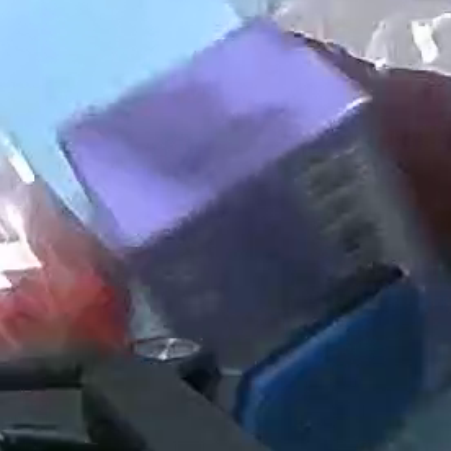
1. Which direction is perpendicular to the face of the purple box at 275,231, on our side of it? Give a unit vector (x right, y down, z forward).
(0.27, 0.40, -0.88)
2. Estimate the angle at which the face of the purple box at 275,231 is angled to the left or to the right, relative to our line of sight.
to the right by 19°
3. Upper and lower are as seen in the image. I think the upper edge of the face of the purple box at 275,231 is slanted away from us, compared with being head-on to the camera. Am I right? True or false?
false
